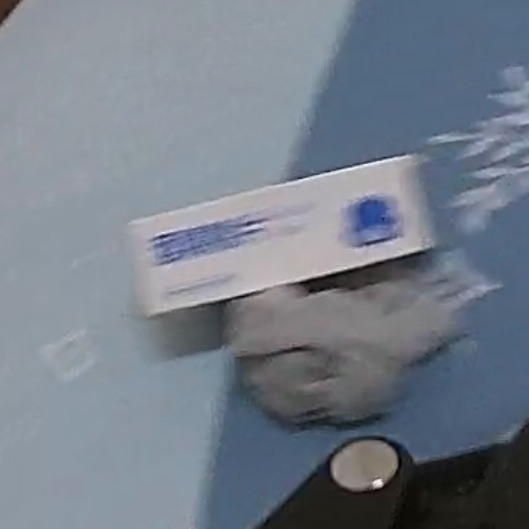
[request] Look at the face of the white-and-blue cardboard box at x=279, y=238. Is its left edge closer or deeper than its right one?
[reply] Deeper
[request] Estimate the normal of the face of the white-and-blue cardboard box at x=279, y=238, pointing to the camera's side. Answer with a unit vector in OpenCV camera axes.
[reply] x=-0.23, y=0.03, z=-0.97
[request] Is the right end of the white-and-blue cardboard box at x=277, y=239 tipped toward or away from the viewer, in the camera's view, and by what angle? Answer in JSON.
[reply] {"direction": "toward", "degrees": 12}
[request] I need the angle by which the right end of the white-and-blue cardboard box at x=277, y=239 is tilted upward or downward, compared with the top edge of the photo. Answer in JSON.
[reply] {"direction": "up", "degrees": 16}
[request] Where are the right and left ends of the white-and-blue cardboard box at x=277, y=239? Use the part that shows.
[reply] x=429, y=194 and x=128, y=282
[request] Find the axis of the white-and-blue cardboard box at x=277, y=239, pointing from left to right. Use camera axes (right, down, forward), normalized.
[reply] x=0.93, y=-0.28, z=-0.23
